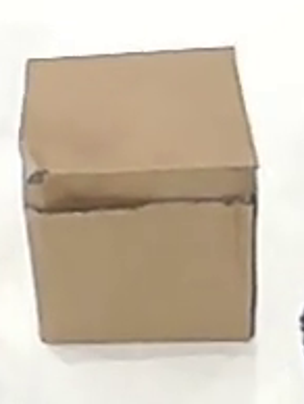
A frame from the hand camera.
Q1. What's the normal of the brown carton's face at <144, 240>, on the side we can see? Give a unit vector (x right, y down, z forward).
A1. [0.04, 0.70, -0.71]

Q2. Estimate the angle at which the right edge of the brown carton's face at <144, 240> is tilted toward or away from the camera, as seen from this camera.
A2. away from the camera by 3 degrees

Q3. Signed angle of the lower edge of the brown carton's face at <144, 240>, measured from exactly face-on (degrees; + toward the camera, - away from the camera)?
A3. -46

